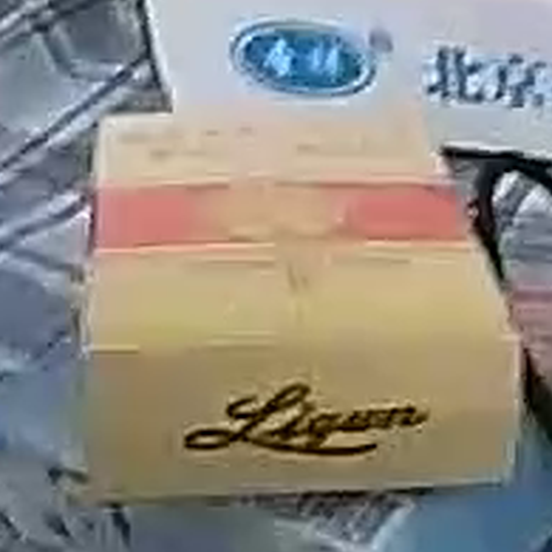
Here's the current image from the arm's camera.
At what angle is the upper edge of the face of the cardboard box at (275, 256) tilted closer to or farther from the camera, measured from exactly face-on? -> 65 degrees farther
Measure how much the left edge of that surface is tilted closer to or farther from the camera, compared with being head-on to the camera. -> 0 degrees
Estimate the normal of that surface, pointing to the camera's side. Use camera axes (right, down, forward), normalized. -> (0.00, -0.90, -0.43)
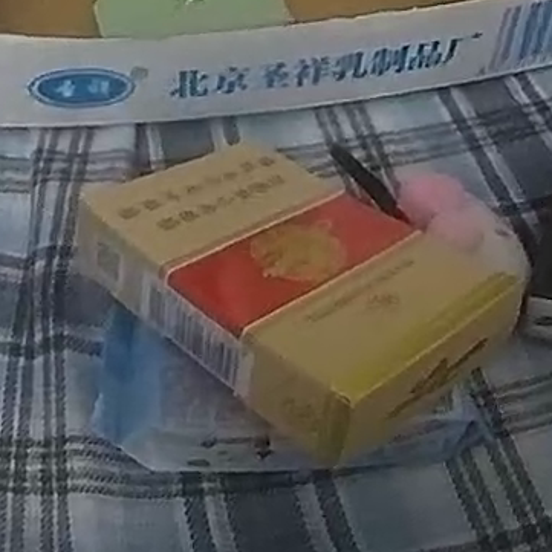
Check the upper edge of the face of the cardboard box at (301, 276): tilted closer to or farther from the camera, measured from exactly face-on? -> farther
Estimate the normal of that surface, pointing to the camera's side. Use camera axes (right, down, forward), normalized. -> (0.09, -0.74, -0.67)
